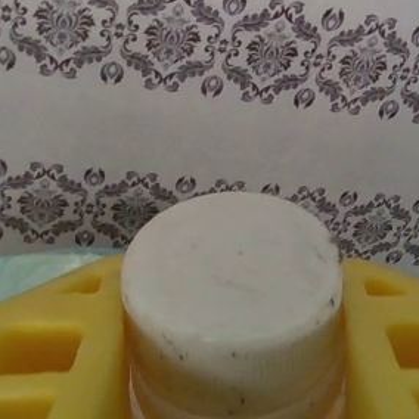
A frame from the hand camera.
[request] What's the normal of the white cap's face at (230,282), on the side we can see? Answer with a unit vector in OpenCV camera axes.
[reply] [-0.04, -0.74, -0.67]
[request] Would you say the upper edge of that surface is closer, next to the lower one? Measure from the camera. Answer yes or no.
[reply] no
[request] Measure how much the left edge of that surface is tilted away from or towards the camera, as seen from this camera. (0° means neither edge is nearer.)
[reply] away from the camera by 2 degrees
